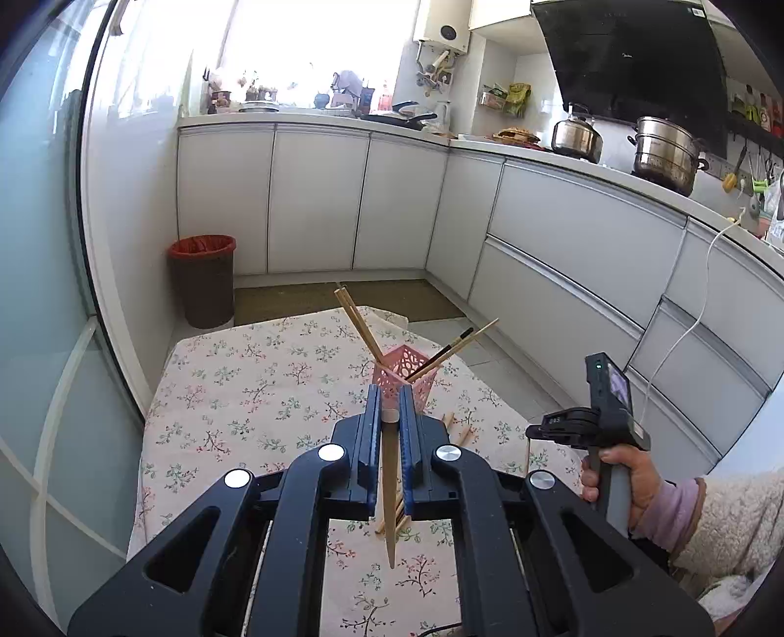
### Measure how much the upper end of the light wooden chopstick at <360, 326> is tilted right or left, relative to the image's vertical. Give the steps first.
Ends: upper <338, 288>; lower <383, 363>
Result: left by 31°

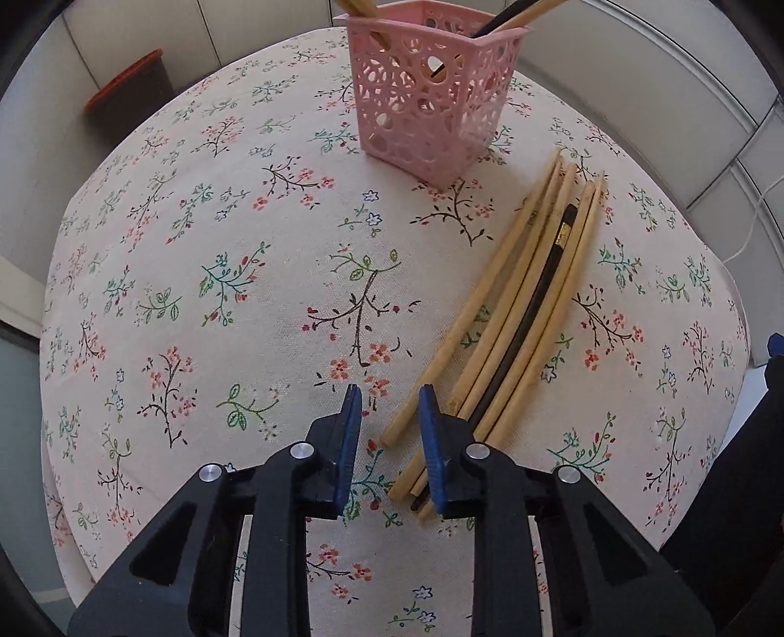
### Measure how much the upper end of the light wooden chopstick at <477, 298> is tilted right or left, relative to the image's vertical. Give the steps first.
Ends: upper <558, 148>; lower <383, 443>
Result: right by 31°

